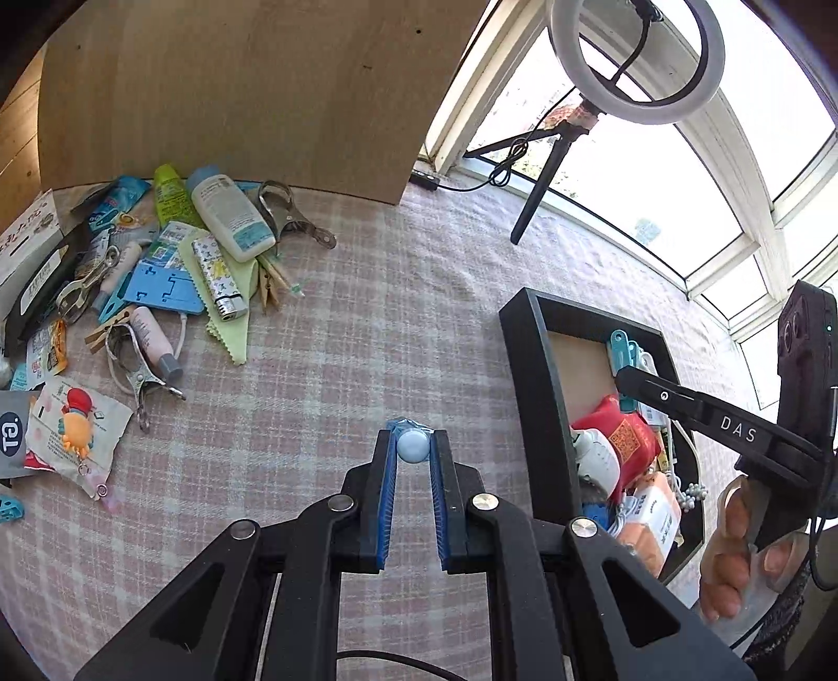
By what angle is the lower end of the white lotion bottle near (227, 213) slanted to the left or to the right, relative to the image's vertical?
Right by 36°.

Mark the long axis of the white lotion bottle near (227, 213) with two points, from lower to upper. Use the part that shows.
(260, 257) and (196, 169)

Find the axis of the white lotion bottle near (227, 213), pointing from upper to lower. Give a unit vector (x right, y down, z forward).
(0.67, 0.74, -0.07)

